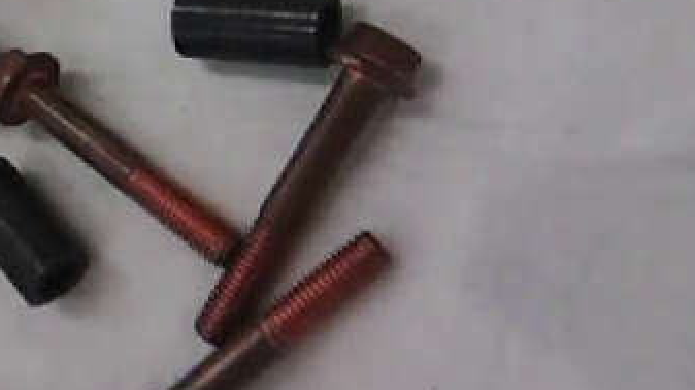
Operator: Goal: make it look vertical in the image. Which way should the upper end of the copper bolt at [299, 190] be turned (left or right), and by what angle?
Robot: turn it 31° left
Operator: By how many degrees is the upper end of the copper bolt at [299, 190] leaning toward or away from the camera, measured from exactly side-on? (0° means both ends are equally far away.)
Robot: 5° toward
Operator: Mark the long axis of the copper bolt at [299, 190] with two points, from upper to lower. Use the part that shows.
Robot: [392, 36] and [209, 341]
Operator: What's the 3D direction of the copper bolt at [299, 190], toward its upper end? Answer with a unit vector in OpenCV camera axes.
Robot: [0.51, -0.86, -0.06]
